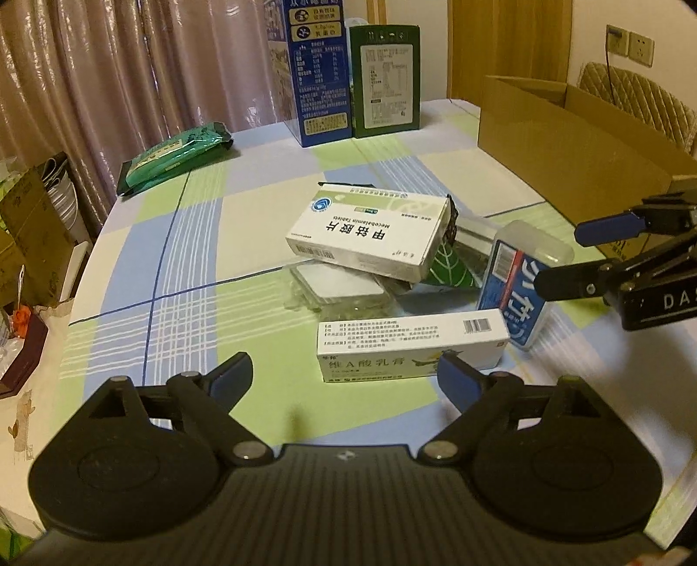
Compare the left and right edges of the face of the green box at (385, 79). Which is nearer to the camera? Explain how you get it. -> Normal (right, down, forward): [0.32, 0.67, -0.67]
Result: Left.
